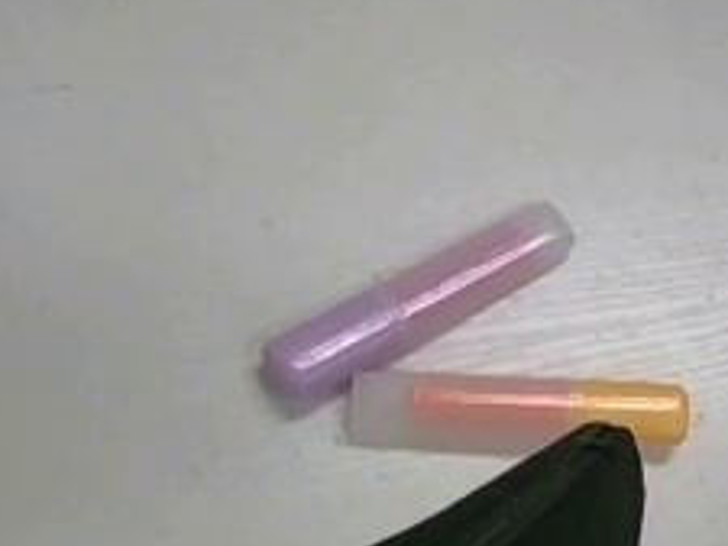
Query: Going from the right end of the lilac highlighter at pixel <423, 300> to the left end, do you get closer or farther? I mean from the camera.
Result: Closer
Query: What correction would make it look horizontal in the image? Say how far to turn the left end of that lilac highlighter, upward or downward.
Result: Turn it 28° up
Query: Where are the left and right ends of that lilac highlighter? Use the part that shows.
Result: <267, 384> and <567, 223>
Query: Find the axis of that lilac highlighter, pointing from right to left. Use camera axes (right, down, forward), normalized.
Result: (-0.84, 0.47, -0.27)
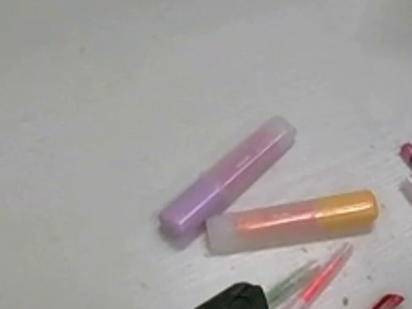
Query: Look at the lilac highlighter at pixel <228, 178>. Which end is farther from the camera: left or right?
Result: Right
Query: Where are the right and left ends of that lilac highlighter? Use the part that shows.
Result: <291, 125> and <163, 233>
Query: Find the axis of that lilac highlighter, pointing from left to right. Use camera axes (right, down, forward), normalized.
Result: (0.72, -0.61, 0.32)
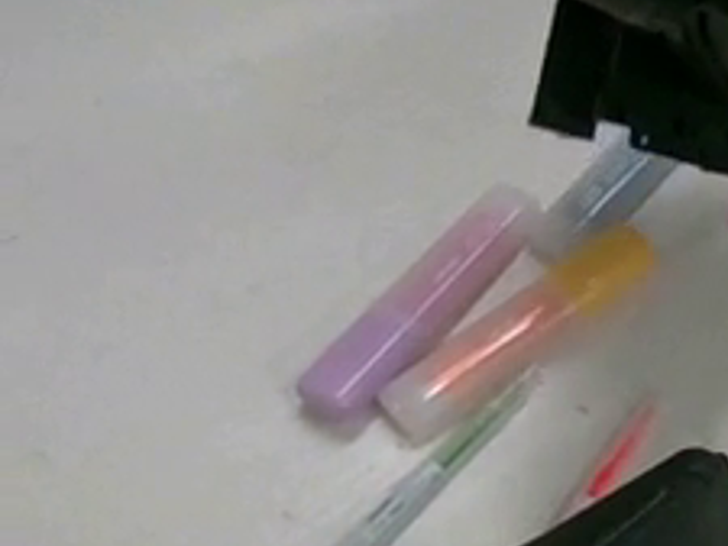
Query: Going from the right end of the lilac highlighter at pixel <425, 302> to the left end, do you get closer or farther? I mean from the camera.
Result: Closer
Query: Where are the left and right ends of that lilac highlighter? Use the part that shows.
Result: <313, 414> and <530, 197>
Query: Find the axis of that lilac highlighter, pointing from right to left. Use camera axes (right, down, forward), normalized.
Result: (-0.63, 0.66, -0.40)
